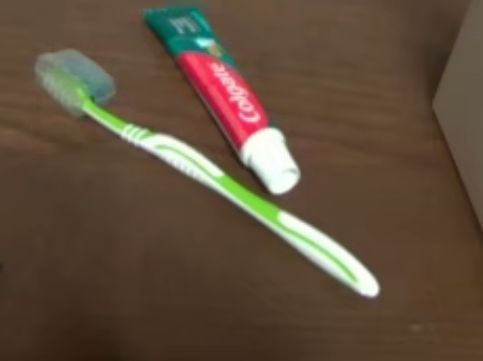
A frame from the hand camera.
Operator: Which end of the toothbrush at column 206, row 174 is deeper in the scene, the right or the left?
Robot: left
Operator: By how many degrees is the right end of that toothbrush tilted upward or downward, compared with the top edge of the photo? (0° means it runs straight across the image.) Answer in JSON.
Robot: {"direction": "down", "degrees": 33}
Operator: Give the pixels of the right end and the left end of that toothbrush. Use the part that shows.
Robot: column 381, row 287 and column 34, row 63
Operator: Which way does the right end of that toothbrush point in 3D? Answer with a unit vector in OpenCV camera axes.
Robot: [0.81, 0.50, -0.31]
